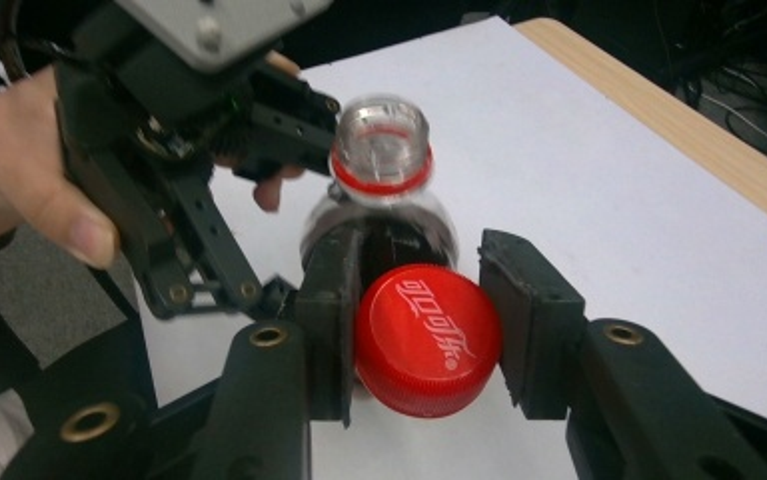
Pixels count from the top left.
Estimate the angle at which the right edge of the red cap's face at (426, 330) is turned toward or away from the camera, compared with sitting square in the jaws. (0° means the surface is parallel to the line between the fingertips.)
3 degrees away from the camera
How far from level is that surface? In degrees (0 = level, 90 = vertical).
4 degrees
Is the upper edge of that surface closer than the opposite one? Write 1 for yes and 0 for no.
0
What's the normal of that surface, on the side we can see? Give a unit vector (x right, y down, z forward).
[0.06, -0.61, -0.79]
